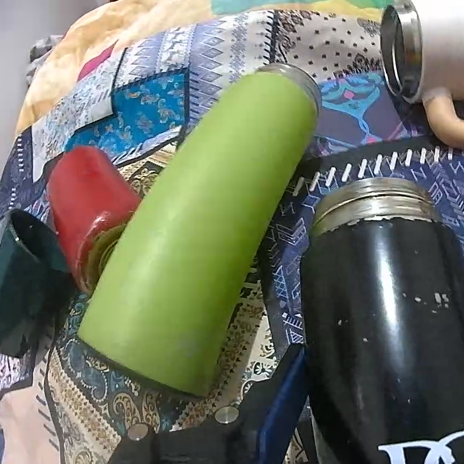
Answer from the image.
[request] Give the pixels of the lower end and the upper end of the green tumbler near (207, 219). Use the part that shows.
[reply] (151, 384) and (298, 68)
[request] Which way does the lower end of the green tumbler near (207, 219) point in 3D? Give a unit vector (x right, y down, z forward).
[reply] [-0.37, 0.85, -0.38]
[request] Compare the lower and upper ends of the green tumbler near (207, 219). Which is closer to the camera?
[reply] The lower end.
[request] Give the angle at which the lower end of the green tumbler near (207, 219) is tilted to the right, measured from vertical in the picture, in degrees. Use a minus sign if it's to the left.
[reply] -25
